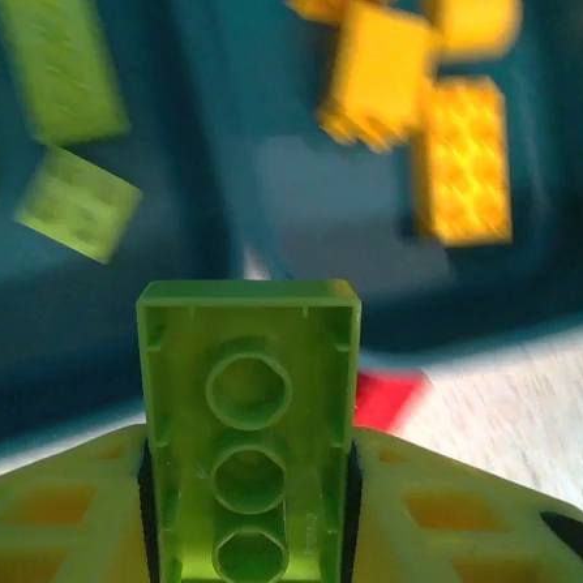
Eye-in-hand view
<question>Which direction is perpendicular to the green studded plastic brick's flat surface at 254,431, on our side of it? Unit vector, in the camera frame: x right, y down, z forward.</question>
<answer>[0.07, 0.27, -0.96]</answer>
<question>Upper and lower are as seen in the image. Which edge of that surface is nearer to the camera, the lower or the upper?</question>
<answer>the upper edge</answer>
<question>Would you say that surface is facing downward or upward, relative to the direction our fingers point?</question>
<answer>upward</answer>
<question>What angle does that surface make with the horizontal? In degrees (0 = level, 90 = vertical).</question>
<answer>15 deg</answer>
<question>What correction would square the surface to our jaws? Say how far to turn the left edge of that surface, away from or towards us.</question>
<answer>0 deg</answer>
